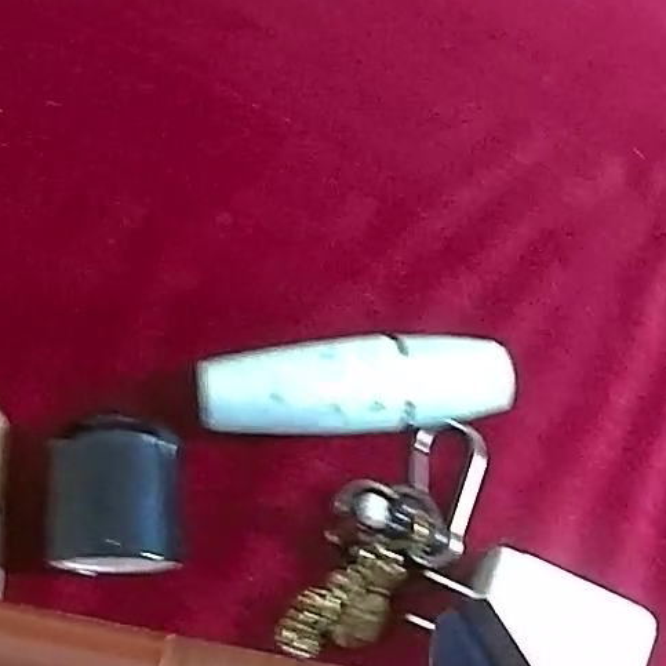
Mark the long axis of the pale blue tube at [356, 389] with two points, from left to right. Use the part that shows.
[196, 402] and [516, 376]

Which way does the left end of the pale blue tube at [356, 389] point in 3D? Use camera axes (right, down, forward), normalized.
x=-0.99, y=0.08, z=-0.15

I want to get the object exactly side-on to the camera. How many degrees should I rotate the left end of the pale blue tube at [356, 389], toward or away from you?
Turn it 10° away from me.

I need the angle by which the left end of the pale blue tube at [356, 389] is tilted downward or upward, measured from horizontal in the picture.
5° downward.

